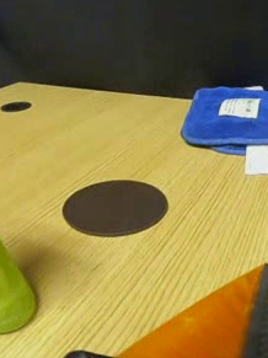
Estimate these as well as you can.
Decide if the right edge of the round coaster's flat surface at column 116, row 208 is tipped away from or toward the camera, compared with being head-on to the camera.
Toward

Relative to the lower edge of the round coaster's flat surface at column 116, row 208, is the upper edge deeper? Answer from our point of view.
Yes

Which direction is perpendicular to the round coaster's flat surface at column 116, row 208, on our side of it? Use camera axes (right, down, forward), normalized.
(-0.12, -0.89, -0.45)

